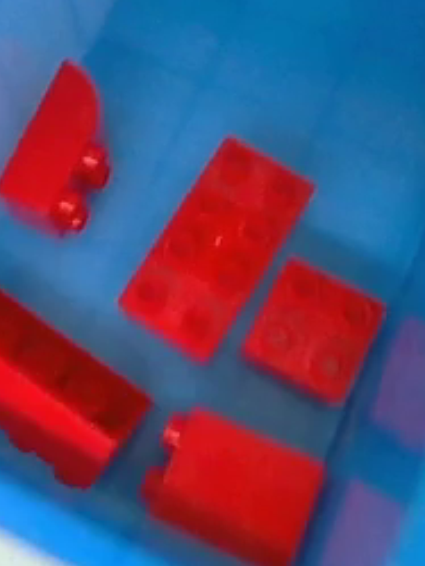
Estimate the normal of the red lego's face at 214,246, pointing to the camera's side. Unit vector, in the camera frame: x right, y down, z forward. (0.07, -0.16, -0.98)
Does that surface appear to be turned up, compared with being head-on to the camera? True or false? true
